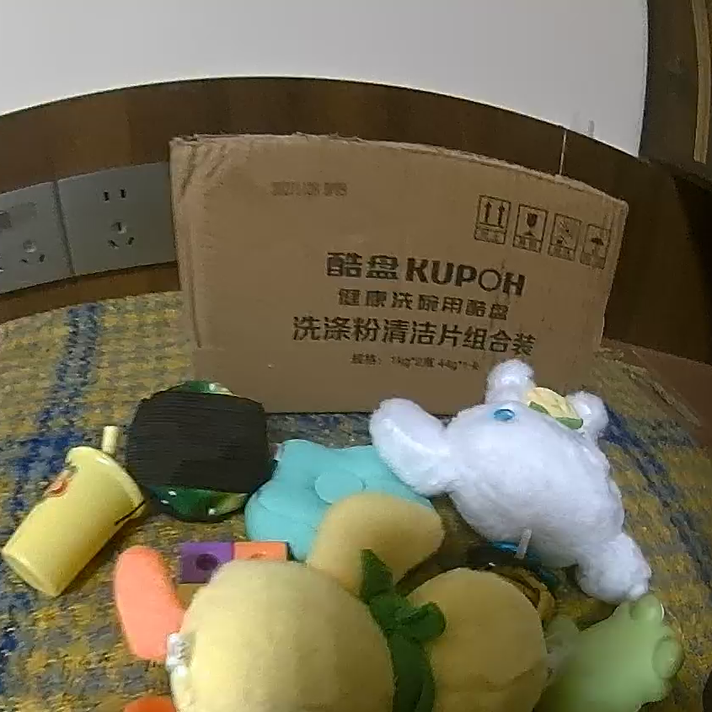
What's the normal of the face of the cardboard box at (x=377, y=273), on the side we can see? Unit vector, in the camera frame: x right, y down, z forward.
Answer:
(0.18, 0.46, -0.87)
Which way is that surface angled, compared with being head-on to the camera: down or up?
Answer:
down
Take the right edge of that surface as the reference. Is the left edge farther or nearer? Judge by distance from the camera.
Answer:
nearer
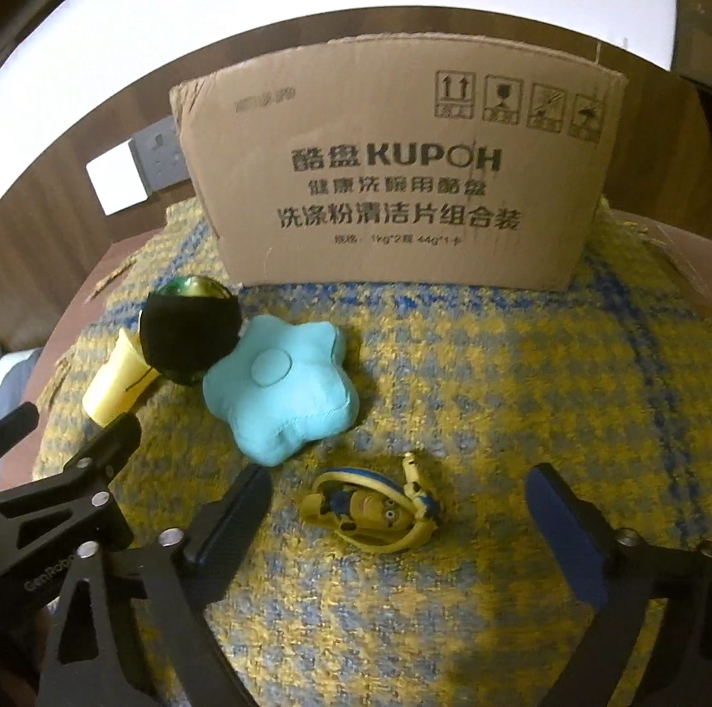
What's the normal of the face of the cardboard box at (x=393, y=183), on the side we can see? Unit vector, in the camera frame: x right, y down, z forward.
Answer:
(-0.13, 0.79, -0.59)
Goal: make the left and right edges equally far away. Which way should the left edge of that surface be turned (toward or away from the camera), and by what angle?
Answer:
turn it 5 degrees toward the camera
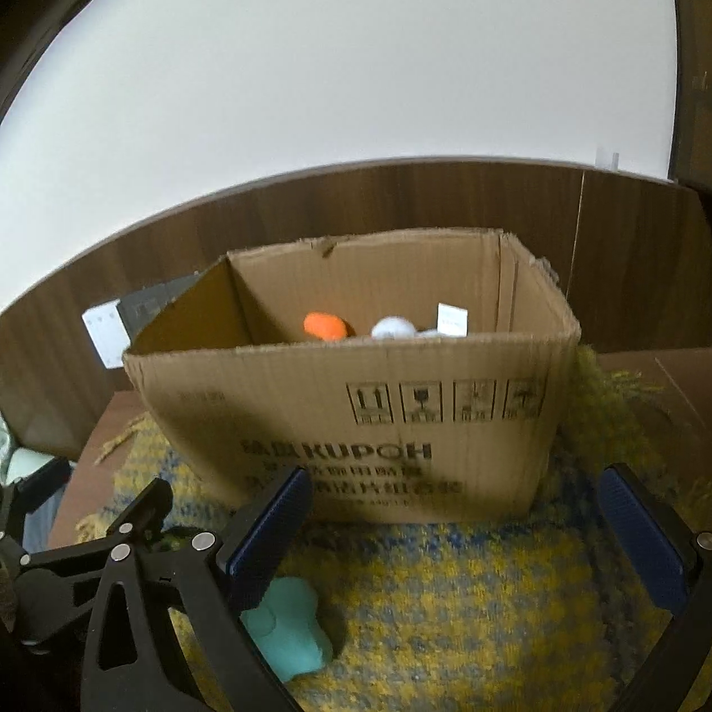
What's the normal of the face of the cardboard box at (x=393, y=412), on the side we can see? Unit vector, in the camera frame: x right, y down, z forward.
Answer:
(-0.17, 0.60, -0.78)
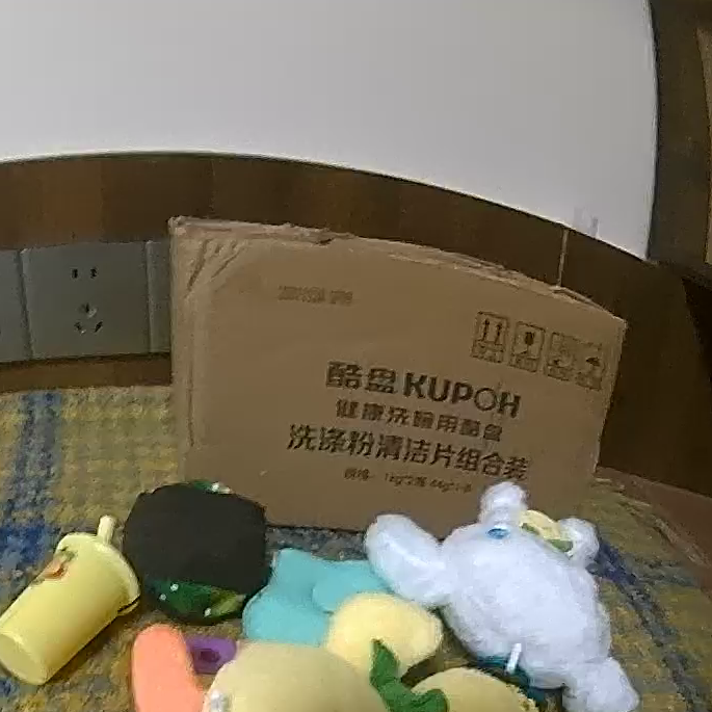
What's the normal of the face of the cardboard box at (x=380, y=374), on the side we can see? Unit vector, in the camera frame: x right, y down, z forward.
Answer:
(0.24, 0.28, -0.93)
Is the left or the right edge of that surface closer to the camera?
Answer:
left
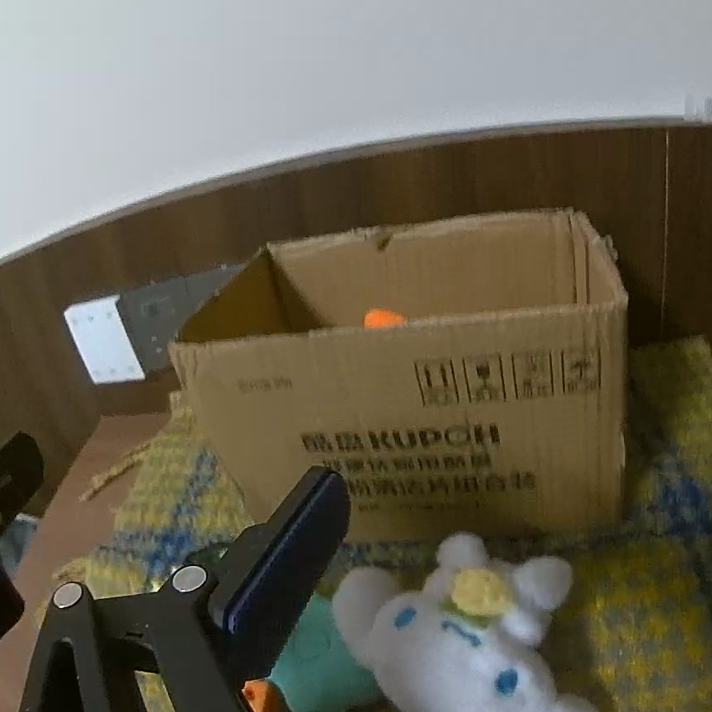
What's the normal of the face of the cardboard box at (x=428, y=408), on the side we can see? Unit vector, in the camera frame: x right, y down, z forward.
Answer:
(-0.25, 0.54, -0.80)
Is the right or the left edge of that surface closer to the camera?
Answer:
right
